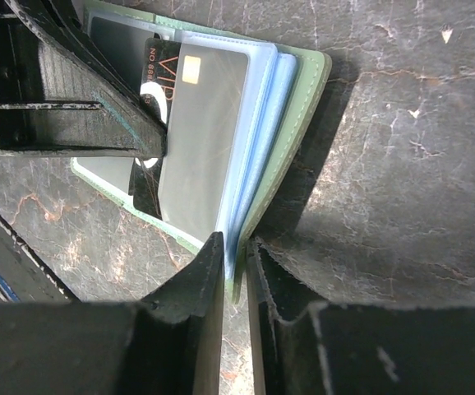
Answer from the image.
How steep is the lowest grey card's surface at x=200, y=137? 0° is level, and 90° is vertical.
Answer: 1°
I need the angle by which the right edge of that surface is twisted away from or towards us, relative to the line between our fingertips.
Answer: towards us by 37°
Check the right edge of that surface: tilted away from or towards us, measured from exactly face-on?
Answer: towards us
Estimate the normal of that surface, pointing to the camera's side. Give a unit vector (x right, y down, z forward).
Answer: x=-0.61, y=0.14, z=-0.78
